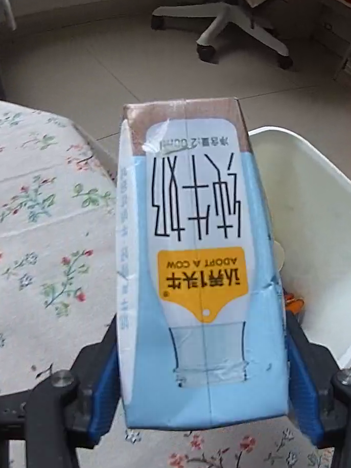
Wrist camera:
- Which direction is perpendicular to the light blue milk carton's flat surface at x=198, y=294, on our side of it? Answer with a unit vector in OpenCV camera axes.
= (-0.02, -0.28, -0.96)
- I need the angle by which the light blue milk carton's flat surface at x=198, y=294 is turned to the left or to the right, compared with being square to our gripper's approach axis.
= Right by 3 degrees
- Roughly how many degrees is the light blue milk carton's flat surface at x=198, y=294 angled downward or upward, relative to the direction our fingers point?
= Up by 31 degrees
